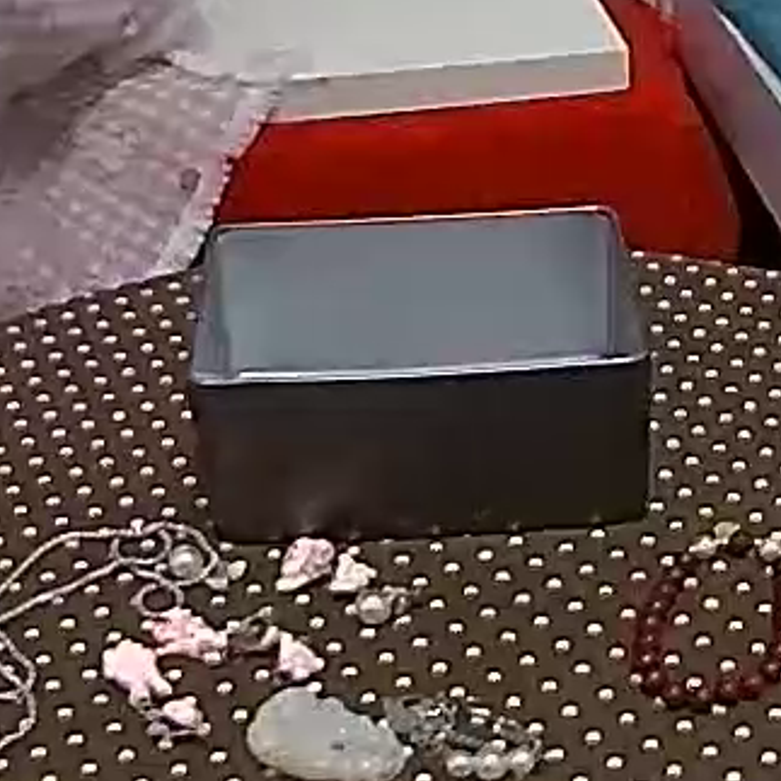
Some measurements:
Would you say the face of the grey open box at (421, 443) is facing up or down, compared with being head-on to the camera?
down
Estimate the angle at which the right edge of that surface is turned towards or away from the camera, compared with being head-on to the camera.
2° away from the camera
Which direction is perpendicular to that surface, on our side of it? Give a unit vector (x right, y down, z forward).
x=0.01, y=0.59, z=-0.80
